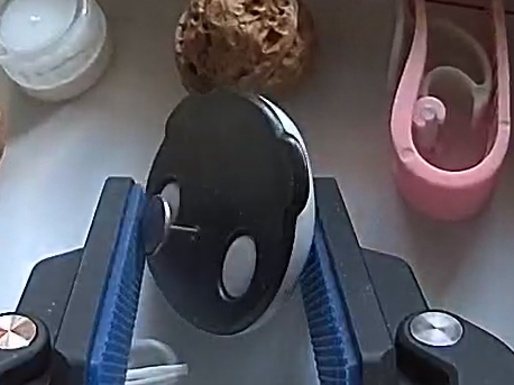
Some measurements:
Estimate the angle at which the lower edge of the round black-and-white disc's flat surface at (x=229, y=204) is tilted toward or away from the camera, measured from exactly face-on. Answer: toward by 6°
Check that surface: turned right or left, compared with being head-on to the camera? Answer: left
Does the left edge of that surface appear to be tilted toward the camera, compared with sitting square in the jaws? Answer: no
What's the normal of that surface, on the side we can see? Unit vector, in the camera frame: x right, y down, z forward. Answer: x=-0.67, y=-0.08, z=-0.73
